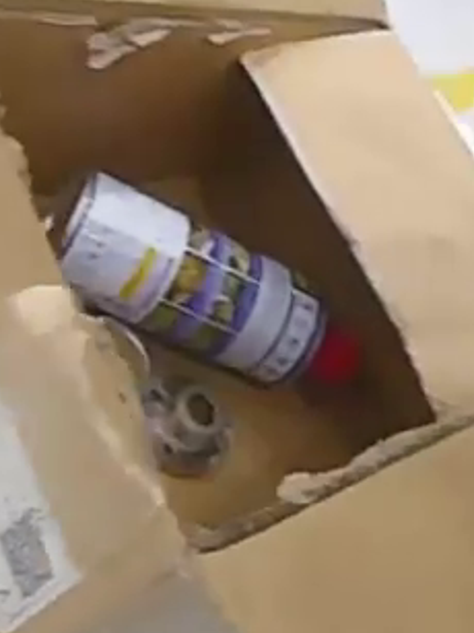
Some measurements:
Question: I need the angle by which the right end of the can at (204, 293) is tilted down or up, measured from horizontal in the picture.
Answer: 29 degrees down.

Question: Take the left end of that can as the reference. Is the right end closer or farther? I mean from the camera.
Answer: Farther.

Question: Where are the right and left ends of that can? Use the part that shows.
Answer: (354, 374) and (57, 213)

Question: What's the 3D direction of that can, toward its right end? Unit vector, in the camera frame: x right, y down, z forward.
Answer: x=0.79, y=0.42, z=0.45

